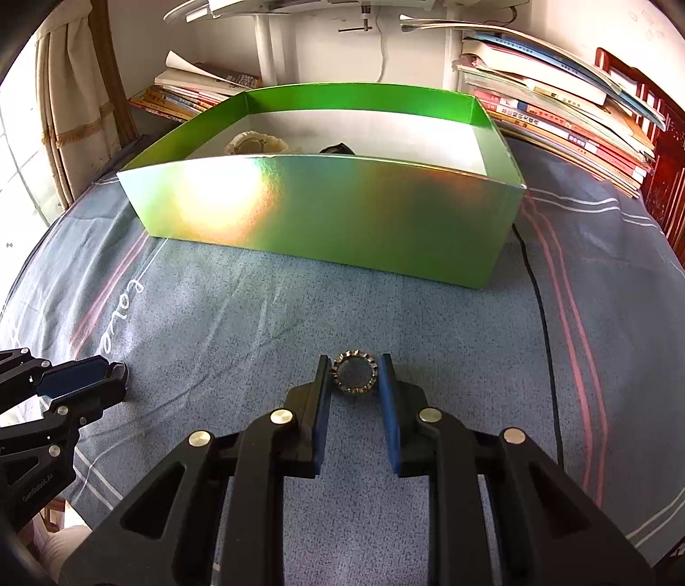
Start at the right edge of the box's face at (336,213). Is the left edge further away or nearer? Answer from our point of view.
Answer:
Further away.
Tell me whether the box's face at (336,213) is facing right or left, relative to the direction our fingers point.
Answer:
Left.
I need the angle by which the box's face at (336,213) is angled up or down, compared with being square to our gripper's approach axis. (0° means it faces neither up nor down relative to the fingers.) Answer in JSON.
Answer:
{"direction": "down", "degrees": 40}
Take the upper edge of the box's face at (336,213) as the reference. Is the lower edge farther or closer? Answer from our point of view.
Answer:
Farther.
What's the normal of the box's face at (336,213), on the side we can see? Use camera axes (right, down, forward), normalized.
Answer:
(-0.28, 0.79, -0.54)
